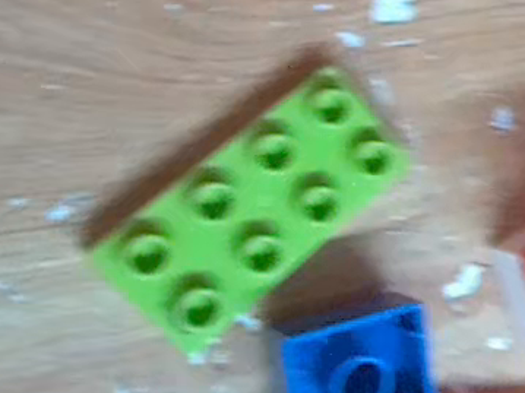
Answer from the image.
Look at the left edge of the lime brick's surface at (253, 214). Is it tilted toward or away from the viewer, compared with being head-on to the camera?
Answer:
Toward the viewer
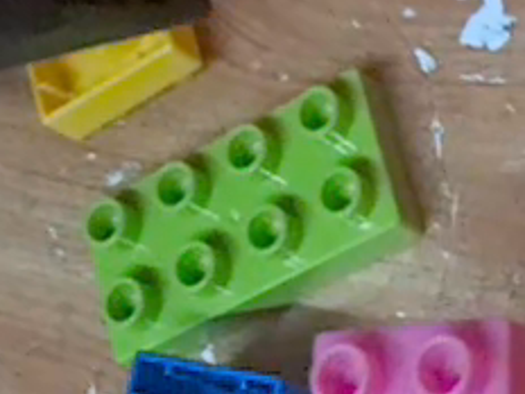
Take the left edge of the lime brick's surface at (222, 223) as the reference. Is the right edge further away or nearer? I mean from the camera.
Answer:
Nearer
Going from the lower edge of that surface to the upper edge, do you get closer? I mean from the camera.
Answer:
No
